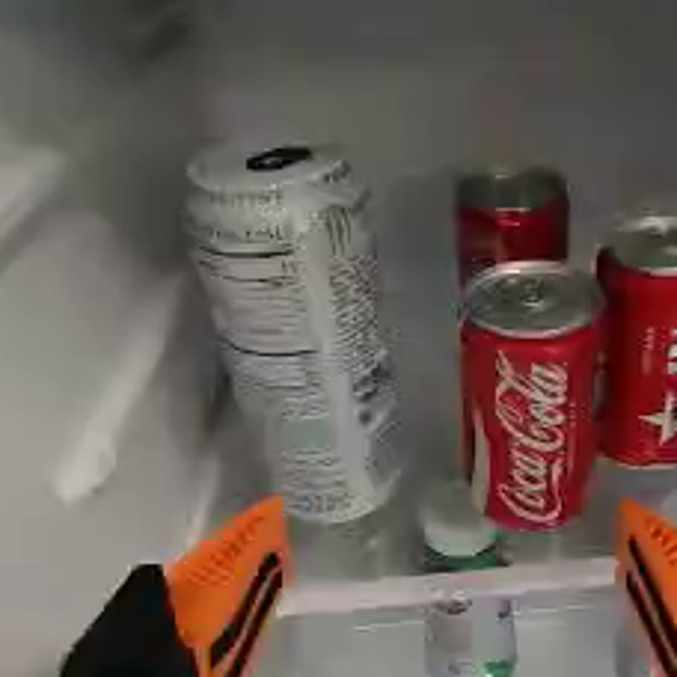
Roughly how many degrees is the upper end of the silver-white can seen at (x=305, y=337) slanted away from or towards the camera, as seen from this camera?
30° towards the camera.
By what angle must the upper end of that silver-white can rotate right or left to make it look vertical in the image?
Turn it 14° right.
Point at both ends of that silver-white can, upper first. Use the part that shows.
(x=255, y=140) and (x=351, y=520)
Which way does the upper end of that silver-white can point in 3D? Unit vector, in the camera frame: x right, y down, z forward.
x=-0.18, y=-0.86, z=-0.48
